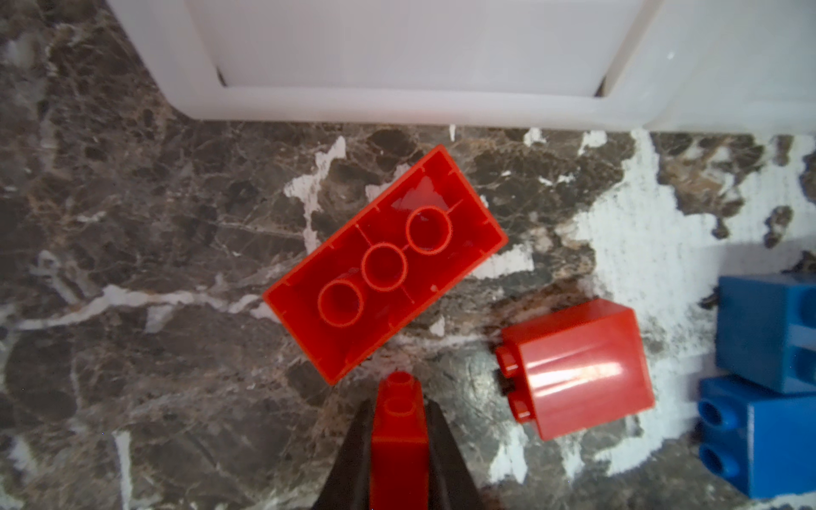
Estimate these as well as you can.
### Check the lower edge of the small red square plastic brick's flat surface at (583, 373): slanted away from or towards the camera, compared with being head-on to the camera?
Away

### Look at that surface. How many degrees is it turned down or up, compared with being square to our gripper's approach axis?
Up by 23 degrees

